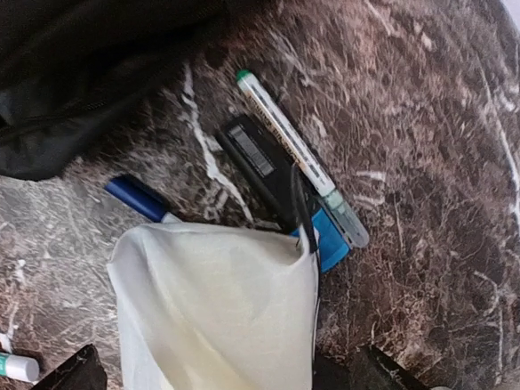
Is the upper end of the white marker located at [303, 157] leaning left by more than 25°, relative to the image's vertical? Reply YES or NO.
YES

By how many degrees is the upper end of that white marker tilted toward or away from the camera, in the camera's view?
Toward by 3°.

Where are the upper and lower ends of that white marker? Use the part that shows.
[238, 72] and [363, 247]

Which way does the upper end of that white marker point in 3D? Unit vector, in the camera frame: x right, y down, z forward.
x=-0.59, y=-0.81, z=-0.06

